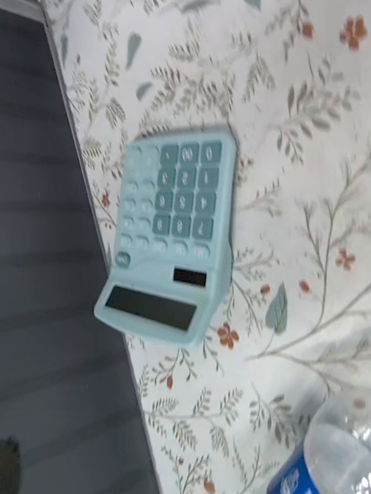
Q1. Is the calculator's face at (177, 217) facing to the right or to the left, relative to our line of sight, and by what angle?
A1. To the left by 45°

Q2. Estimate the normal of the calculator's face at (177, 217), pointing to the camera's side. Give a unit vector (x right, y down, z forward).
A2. x=-0.69, y=-0.07, z=-0.72

